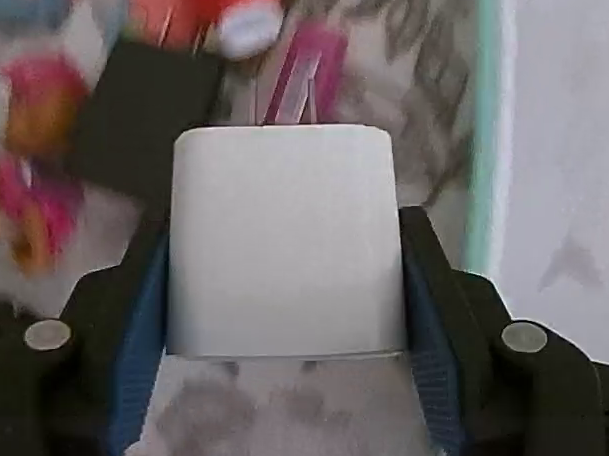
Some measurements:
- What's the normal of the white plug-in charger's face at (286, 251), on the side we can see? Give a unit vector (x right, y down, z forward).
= [0.06, -0.13, -0.99]
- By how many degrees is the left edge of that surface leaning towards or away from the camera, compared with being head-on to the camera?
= 2 deg towards
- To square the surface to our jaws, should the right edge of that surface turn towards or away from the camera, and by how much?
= Turn it 1 deg towards the camera
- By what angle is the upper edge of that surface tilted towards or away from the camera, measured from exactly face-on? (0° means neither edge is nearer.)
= 5 deg away
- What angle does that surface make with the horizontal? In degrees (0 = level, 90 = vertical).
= 24 deg
